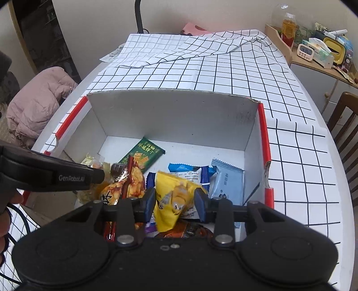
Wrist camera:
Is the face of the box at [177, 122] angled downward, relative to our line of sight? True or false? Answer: true
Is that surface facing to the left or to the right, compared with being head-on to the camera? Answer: to the left
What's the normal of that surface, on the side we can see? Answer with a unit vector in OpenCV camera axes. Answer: (-0.21, 0.75, -0.63)
